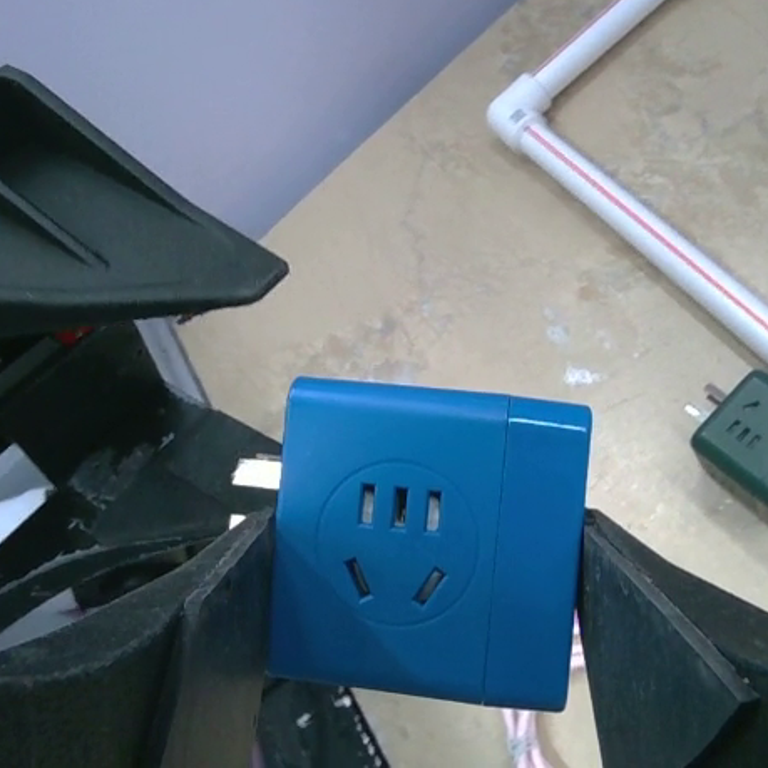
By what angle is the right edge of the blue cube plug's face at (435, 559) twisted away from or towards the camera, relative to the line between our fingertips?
towards by 8 deg
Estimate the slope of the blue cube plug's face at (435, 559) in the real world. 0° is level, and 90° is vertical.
25 deg
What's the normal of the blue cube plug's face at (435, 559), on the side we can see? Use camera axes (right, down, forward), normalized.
[-0.20, -0.08, -0.98]
